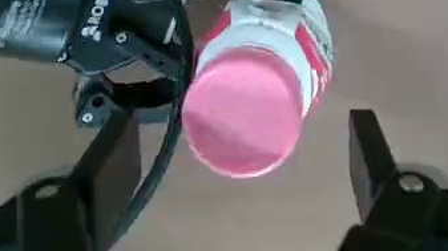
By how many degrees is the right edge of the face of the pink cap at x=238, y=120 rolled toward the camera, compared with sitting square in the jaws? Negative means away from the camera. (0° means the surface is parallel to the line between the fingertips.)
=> -3
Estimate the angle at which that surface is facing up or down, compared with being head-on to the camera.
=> down by 14°
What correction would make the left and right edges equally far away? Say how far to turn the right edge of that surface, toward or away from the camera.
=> turn it away from the camera by 2°
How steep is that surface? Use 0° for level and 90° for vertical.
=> 9°
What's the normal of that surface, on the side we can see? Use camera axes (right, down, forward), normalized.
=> (-0.06, 0.25, -0.97)
